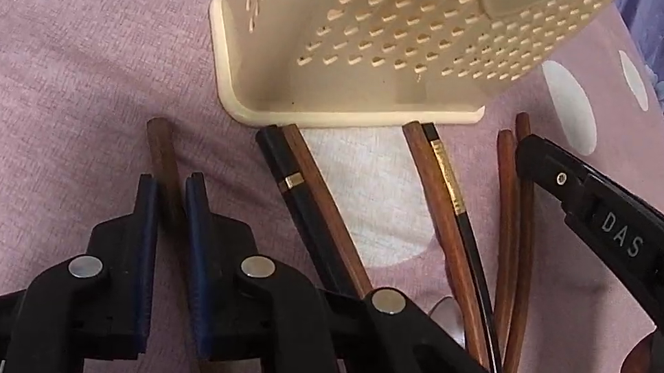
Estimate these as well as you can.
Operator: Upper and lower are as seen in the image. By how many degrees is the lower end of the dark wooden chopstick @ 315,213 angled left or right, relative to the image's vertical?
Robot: 24° right.
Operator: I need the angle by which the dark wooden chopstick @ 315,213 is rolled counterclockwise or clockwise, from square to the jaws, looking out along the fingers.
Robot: 26° counterclockwise.
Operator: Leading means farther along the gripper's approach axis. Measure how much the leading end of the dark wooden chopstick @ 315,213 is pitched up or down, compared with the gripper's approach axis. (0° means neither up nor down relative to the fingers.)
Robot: 44° up.
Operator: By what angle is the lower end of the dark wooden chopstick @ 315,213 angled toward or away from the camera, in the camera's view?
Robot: 4° toward.
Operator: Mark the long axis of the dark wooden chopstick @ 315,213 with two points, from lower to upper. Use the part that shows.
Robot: 353,303 and 273,123
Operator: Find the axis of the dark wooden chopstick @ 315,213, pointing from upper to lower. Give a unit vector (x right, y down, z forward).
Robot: x=0.44, y=0.89, z=-0.10
